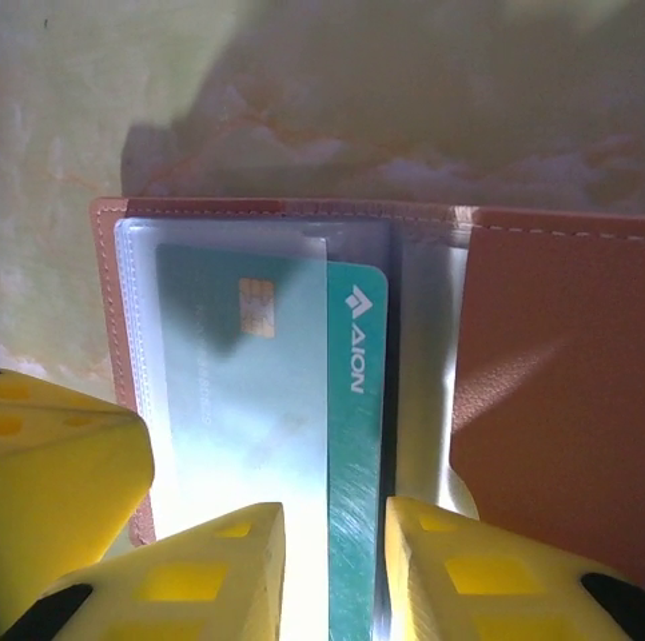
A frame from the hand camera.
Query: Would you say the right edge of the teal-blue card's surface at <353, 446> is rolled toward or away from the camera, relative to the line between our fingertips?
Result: Toward the camera.
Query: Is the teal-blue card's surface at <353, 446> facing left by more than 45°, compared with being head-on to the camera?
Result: No.
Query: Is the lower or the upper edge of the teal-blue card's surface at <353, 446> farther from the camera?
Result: The lower edge.
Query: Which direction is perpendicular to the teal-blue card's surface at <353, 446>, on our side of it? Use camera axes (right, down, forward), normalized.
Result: x=-0.50, y=0.26, z=-0.82
